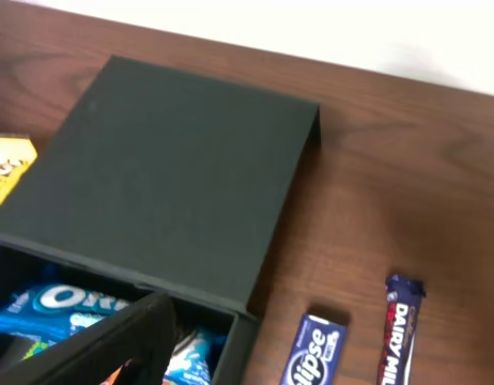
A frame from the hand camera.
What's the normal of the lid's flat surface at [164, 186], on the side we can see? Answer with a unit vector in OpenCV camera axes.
(-0.19, -0.41, -0.89)
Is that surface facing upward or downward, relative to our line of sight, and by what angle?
Upward by 27°.
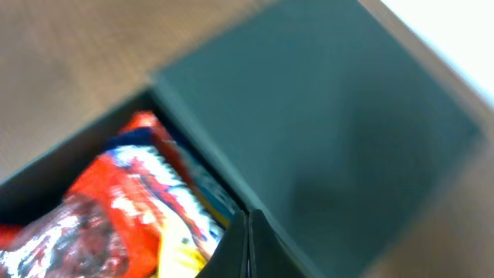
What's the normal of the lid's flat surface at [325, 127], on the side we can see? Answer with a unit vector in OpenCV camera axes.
(0.11, -0.23, -0.97)
